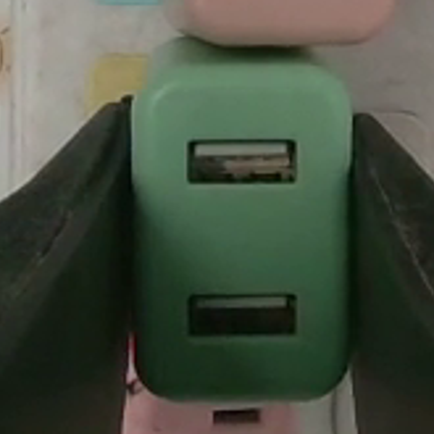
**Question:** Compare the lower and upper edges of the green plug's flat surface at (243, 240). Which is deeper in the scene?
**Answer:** lower

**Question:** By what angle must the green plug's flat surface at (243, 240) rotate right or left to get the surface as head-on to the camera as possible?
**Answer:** turn it left by 4°

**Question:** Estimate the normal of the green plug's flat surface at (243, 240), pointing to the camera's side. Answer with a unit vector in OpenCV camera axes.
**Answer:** [0.05, 0.22, -0.97]

